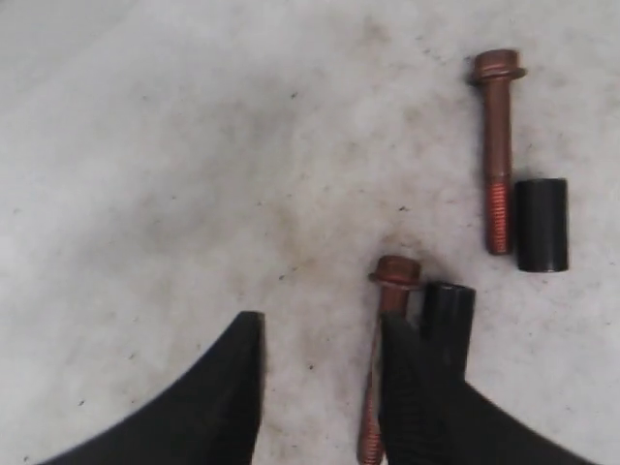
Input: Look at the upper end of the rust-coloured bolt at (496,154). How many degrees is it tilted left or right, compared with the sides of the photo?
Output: 1 degree left
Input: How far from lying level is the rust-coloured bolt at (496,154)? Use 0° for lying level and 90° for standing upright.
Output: 4 degrees
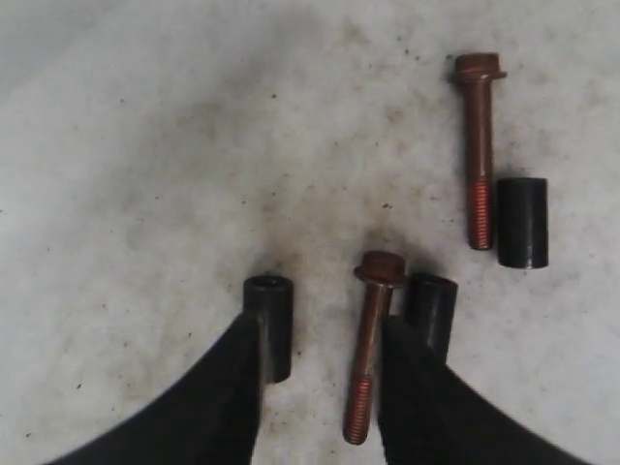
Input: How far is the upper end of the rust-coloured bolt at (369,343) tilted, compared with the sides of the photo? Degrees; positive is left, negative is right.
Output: -10
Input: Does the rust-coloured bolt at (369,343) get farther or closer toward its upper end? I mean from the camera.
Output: closer
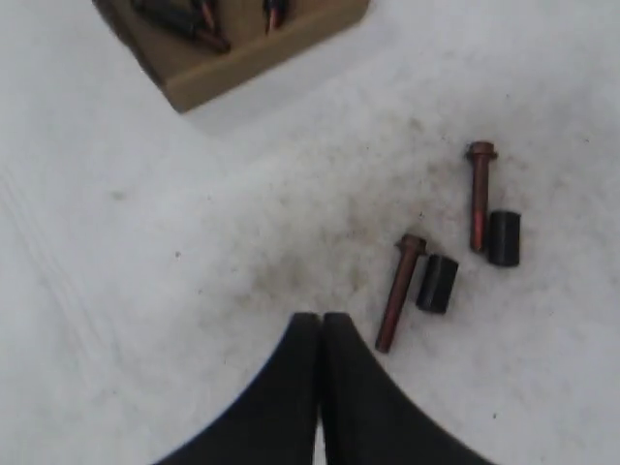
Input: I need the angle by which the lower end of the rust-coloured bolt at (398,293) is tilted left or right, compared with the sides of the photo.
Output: 16 degrees left
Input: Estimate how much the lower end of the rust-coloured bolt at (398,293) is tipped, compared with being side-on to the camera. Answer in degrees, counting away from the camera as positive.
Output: -6
